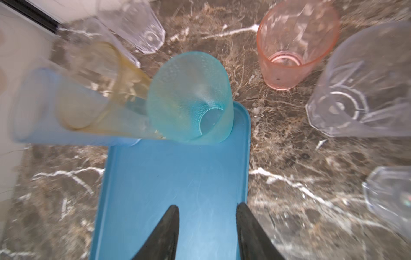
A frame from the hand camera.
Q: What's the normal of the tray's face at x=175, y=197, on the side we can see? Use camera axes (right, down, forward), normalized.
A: (-0.33, -0.15, -0.93)
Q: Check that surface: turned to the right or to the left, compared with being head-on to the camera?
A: Left
